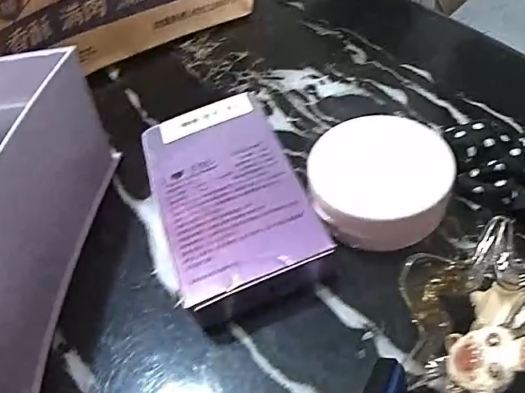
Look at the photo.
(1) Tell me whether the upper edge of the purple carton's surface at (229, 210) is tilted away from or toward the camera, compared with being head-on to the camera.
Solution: away
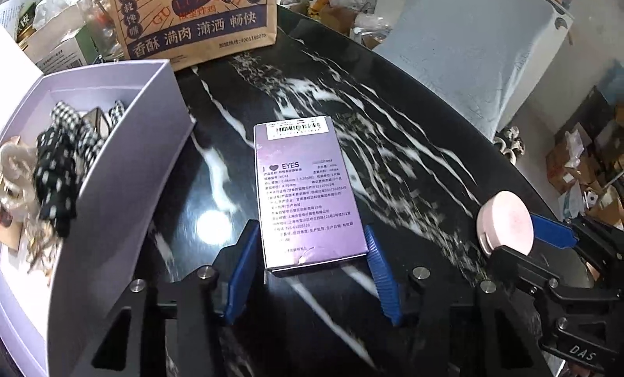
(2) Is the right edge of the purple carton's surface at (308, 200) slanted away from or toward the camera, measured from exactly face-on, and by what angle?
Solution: 1 deg away
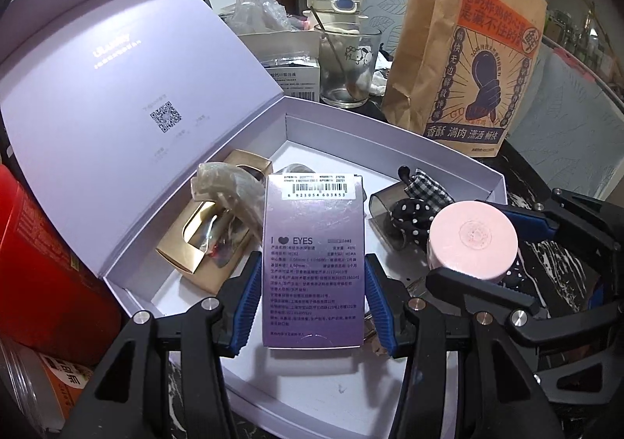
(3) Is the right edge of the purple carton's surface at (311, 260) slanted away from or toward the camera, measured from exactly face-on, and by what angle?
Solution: 3 deg away
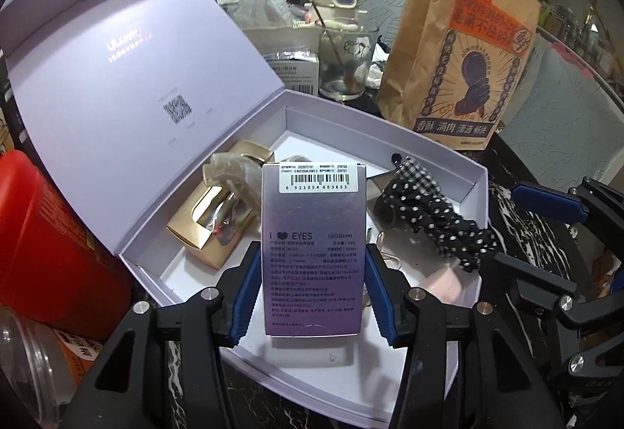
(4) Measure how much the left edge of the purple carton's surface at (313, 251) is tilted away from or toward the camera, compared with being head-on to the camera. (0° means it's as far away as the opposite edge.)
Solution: 3 deg toward
